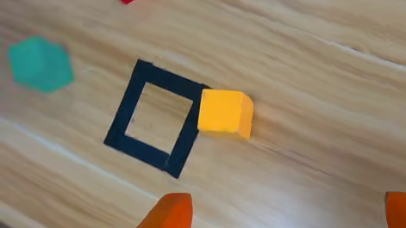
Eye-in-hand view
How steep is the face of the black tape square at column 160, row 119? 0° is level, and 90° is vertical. 0 degrees
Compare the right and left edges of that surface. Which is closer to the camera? The right edge
